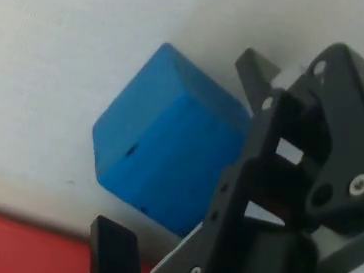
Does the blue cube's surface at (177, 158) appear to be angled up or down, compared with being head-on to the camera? Down
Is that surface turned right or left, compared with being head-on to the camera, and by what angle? Right by 6°
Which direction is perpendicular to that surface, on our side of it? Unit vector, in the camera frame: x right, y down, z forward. x=0.10, y=0.48, z=-0.87
